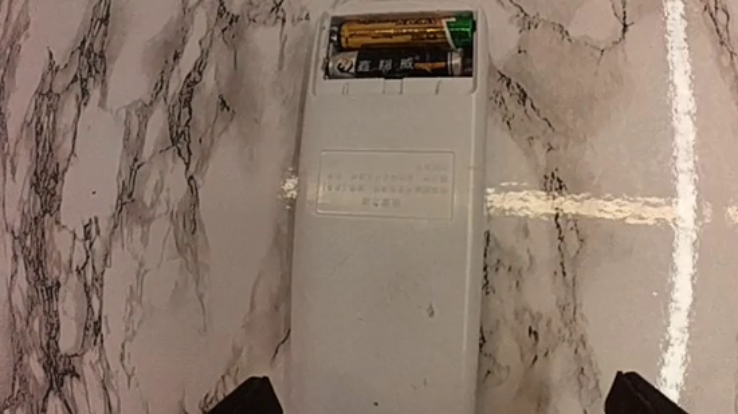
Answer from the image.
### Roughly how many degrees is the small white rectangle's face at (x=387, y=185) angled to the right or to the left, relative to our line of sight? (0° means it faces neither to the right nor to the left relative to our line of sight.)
Left by 14 deg.

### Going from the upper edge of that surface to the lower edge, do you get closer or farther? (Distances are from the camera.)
Closer.

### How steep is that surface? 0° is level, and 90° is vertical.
1 deg.

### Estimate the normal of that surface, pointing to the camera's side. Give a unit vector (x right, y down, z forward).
(-0.28, -0.09, -0.96)

